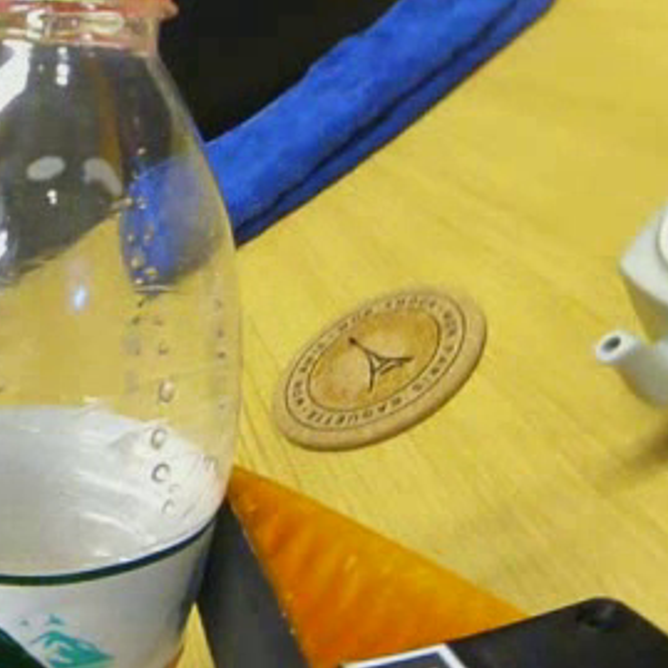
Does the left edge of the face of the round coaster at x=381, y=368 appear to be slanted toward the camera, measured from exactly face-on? nope
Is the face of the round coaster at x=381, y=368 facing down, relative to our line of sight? nope
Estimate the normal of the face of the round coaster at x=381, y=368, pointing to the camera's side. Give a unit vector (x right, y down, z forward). x=-0.48, y=-0.71, z=-0.51
